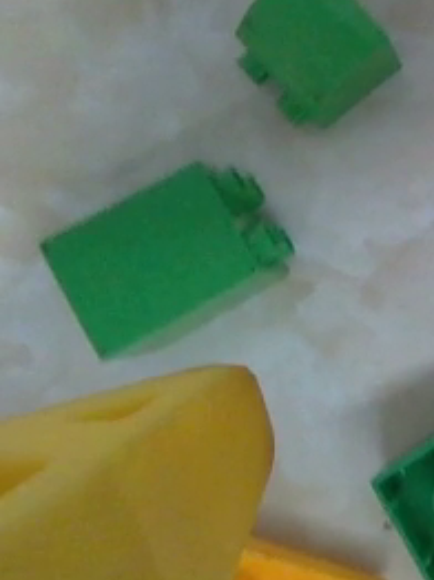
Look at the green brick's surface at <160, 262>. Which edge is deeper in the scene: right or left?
the left edge

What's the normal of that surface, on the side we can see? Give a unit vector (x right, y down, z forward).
[-0.27, -0.01, -0.96]

